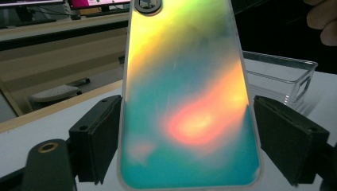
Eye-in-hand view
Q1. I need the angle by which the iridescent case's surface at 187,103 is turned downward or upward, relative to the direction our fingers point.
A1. 33 deg up

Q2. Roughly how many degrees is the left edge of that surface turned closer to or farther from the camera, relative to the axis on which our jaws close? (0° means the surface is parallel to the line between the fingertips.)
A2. 2 deg farther

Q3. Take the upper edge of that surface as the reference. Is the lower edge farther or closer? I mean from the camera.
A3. Closer

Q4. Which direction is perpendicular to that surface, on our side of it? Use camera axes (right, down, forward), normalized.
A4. x=-0.04, y=-0.26, z=-0.96

